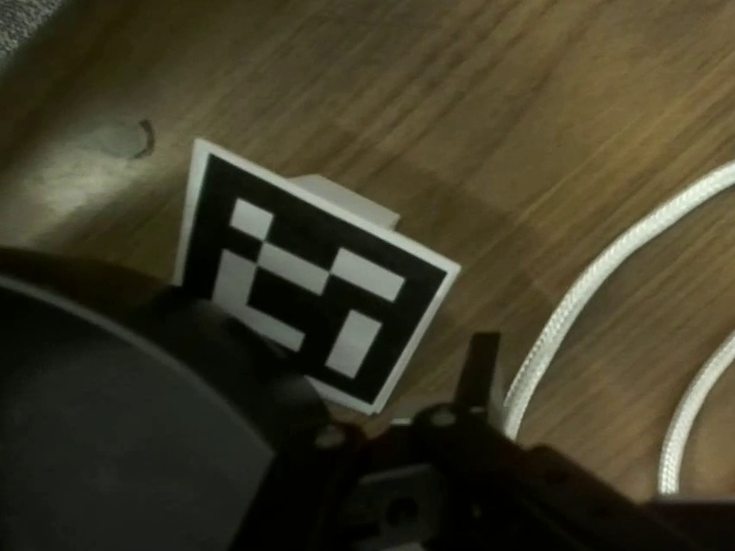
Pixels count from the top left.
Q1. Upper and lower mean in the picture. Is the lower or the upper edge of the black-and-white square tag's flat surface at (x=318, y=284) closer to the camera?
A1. The upper edge

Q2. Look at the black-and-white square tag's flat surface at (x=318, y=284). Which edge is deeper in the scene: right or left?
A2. The left edge

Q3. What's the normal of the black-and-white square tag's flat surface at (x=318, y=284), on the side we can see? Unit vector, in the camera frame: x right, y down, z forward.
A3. [-0.33, 0.57, -0.75]

